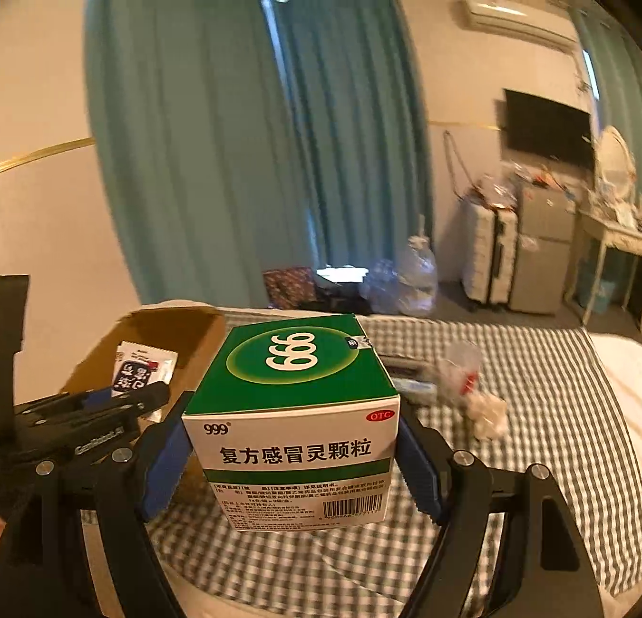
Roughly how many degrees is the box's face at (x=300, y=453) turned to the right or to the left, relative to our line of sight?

0 deg

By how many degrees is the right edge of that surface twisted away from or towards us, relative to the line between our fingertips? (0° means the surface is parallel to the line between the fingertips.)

1 deg towards

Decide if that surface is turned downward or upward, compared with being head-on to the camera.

Down

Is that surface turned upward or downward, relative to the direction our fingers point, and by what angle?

2 deg down

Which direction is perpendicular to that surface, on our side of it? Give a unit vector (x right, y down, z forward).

(0.07, 0.25, -0.96)

